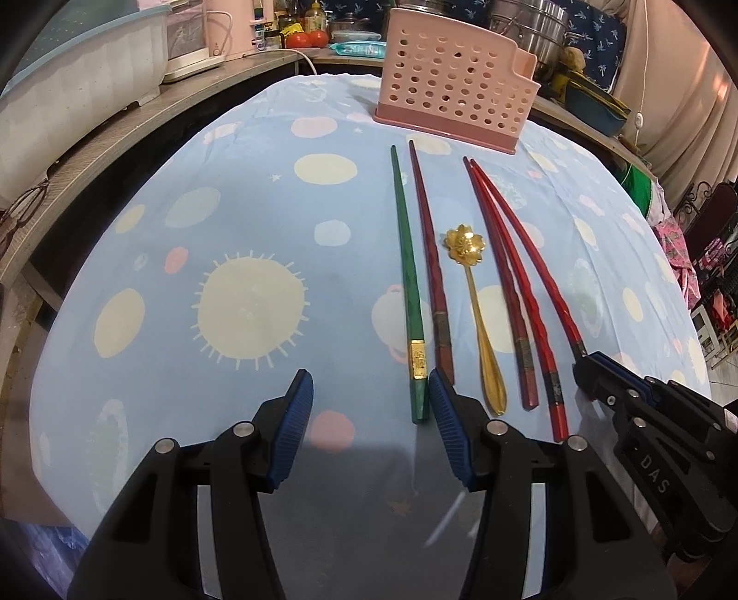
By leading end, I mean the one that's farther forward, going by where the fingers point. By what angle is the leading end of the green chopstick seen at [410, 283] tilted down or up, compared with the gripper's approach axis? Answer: 42° up
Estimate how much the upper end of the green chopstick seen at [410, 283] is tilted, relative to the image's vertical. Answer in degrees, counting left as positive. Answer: 6
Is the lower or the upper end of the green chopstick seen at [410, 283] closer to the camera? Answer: lower
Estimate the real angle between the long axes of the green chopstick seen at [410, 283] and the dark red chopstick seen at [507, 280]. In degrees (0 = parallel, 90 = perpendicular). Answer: 3°
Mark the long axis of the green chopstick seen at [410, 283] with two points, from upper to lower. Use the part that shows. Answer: [392, 145] and [420, 423]
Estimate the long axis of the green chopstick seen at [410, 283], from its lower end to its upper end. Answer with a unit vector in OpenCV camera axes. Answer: x=0.00, y=-0.84, z=0.54
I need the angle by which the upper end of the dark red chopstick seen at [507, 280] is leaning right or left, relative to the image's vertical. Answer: 15° left
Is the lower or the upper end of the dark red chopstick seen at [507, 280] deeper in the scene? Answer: upper
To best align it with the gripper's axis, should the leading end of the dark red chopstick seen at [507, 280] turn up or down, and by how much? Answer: turn it 42° down
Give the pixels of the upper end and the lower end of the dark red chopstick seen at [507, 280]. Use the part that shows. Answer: [464, 157] and [531, 409]
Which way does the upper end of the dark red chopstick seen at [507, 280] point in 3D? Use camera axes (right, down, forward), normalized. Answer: x=0.06, y=-0.84, z=0.54
